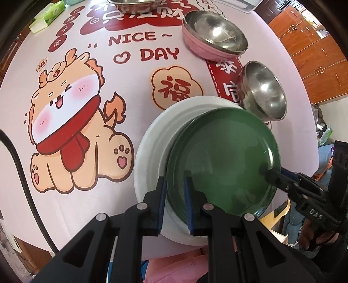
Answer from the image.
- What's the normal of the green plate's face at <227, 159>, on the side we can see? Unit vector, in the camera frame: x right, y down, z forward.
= [0.17, -0.08, -0.98]
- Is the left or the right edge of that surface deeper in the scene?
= right
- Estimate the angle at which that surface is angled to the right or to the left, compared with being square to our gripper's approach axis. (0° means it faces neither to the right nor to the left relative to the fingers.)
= 9 degrees right
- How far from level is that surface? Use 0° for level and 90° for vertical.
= 3 degrees
